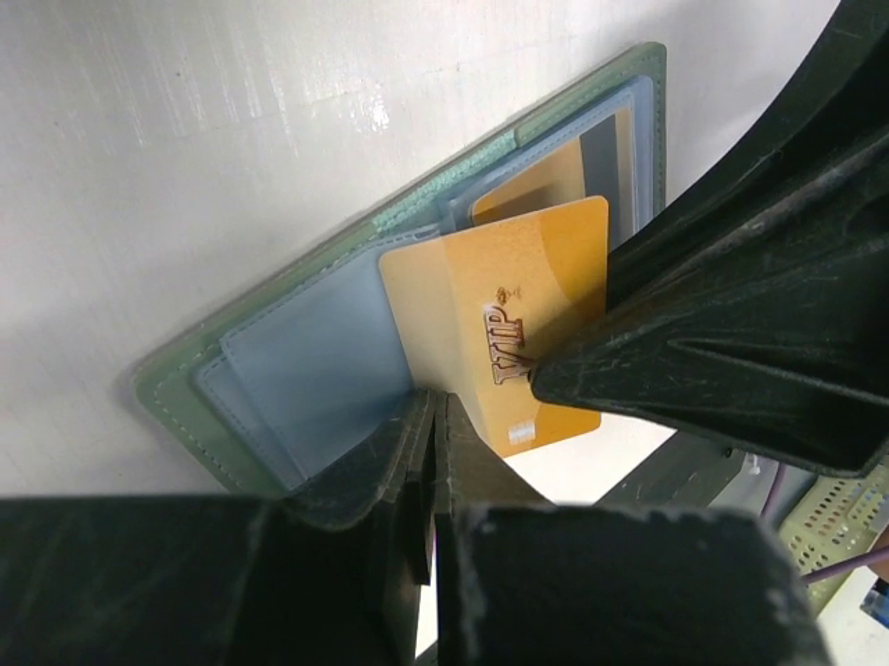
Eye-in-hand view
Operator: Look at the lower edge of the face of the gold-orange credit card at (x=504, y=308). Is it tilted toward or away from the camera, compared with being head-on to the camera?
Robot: away from the camera
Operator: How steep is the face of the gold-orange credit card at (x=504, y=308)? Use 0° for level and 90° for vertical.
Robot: 27°
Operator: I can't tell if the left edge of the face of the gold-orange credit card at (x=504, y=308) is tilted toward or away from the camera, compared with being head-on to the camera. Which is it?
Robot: toward the camera
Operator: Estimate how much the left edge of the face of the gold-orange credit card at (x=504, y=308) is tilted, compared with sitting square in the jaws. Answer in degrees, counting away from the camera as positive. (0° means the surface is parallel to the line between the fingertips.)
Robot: -12
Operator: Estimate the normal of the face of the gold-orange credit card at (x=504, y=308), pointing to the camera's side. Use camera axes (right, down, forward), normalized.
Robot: [0.19, 0.56, -0.81]
